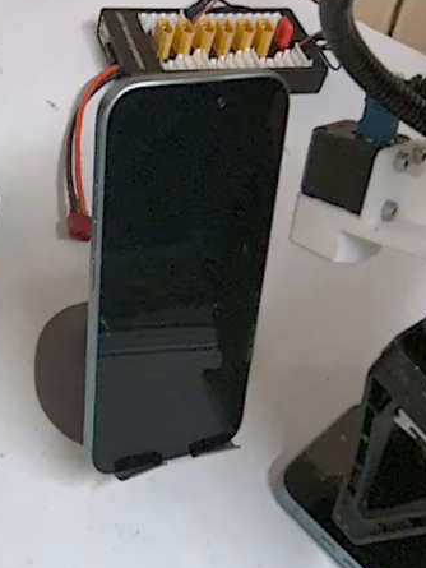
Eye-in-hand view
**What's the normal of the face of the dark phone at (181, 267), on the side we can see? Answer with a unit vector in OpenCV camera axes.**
[0.48, 0.44, -0.76]

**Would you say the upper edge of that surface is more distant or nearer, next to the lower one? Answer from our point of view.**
Nearer

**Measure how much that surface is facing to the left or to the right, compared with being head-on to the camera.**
Right by 30 degrees

